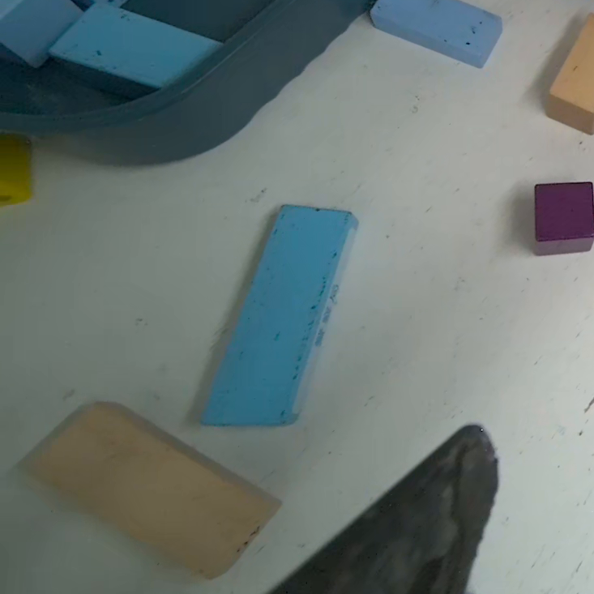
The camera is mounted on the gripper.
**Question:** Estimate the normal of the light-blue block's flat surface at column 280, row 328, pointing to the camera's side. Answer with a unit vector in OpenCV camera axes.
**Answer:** [-0.32, -0.20, -0.93]

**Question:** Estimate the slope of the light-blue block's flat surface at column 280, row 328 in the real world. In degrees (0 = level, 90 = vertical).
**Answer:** 1°

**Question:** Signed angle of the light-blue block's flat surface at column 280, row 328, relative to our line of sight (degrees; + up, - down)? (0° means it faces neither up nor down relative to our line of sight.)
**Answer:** 10

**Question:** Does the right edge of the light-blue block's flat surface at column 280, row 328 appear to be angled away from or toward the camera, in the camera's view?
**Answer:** toward

